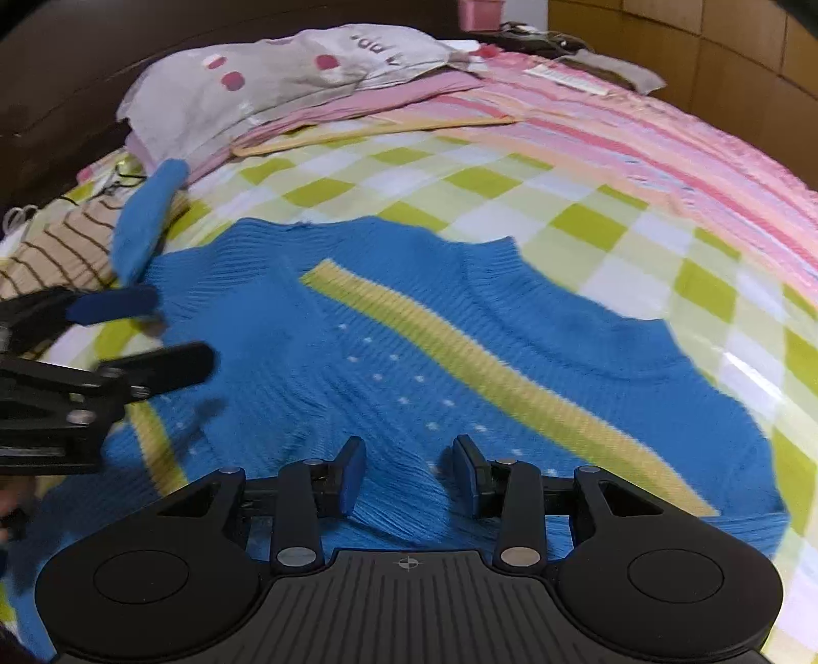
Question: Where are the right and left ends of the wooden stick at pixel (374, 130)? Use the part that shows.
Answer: (519, 122) and (233, 159)

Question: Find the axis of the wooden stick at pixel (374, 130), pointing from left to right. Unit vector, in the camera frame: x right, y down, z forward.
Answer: [0.93, -0.26, 0.25]

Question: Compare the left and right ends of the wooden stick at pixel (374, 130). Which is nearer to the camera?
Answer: Left.

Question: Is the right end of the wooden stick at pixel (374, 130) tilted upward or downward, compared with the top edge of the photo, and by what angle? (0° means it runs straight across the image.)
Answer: Up by 7 degrees.

